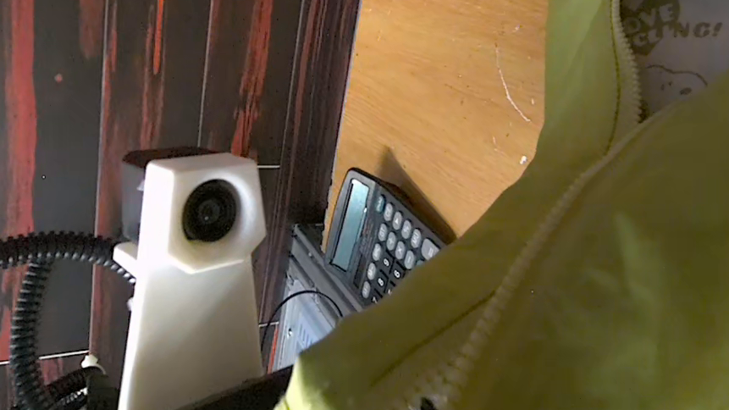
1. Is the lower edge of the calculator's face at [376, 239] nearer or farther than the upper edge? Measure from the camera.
farther
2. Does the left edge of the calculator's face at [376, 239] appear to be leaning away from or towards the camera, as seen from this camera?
away
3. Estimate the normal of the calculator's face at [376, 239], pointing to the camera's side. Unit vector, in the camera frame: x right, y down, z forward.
[-0.81, 0.07, -0.59]
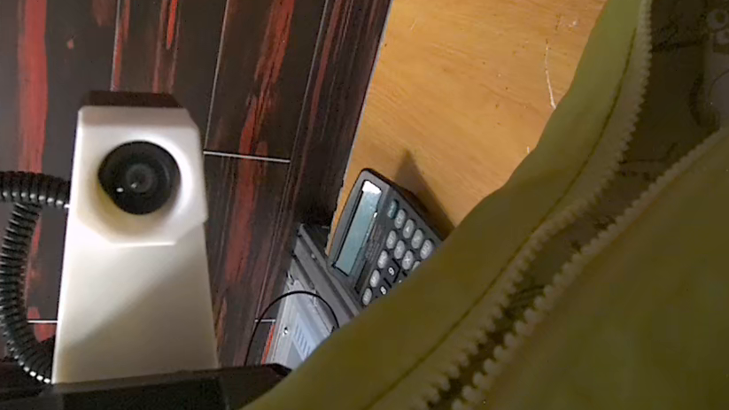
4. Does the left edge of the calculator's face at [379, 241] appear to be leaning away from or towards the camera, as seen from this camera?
away
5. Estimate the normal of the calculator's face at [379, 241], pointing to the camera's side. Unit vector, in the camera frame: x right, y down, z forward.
[-0.82, -0.01, -0.57]
